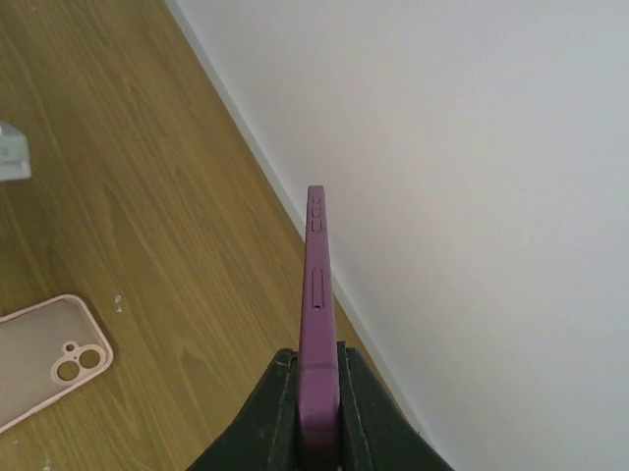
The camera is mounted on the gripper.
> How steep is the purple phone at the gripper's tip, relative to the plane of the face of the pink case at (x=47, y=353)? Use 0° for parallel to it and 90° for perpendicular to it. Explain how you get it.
Ends: upper (x=314, y=185); lower (x=322, y=470)
Axis, lower to upper (right, down, forward): x=-0.01, y=-0.46, z=0.89
Other normal: x=0.60, y=-0.43, z=-0.67
Result: 24°
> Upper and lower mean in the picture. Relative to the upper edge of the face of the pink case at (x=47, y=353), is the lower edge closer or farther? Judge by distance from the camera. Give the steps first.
Normal (right, down, forward): x=0.60, y=-0.43, z=-0.67
Result: Closer
